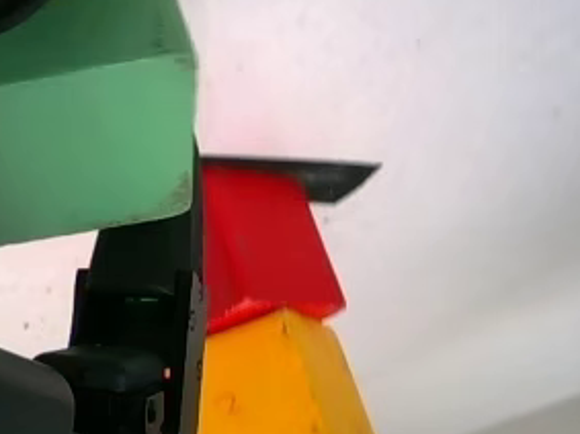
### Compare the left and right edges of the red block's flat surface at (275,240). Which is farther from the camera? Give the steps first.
Normal (right, down, forward): (0.63, -0.52, -0.57)
Result: right

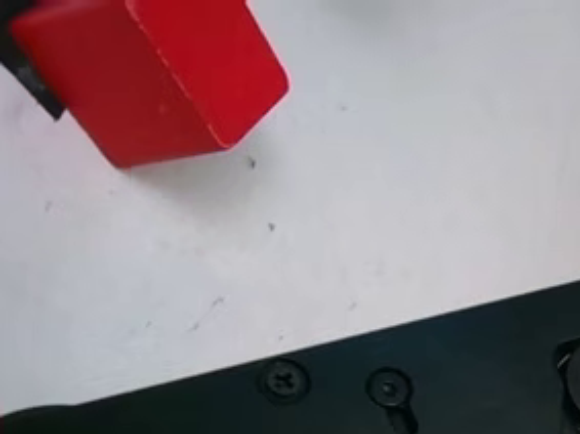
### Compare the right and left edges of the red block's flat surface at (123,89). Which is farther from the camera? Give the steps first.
Normal (right, down, forward): (-0.50, 0.56, -0.65)
Result: left

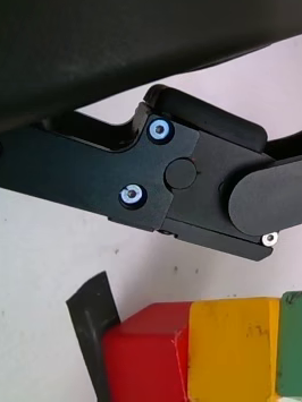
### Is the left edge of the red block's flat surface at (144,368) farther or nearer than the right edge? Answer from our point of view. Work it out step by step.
Normal (right, down, forward): (-0.54, 0.18, -0.82)
Result: farther

